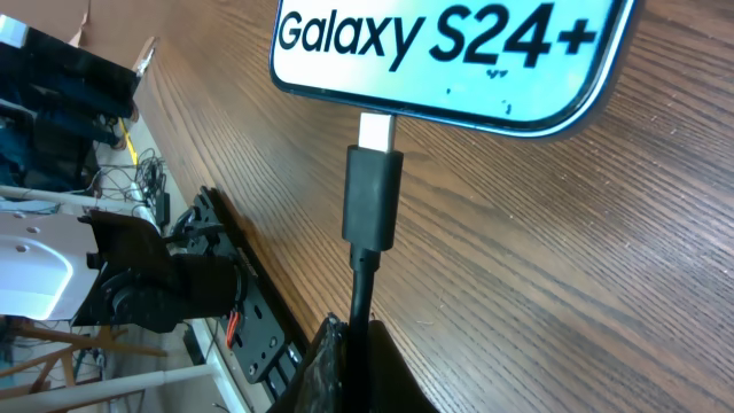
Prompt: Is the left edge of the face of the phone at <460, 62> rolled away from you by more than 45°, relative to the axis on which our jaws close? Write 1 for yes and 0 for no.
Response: 0

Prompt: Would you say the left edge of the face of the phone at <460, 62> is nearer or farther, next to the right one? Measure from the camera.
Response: farther

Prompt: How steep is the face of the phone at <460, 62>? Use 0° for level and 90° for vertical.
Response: 10°

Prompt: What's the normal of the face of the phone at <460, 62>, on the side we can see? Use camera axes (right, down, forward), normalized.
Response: x=-0.59, y=0.01, z=-0.81

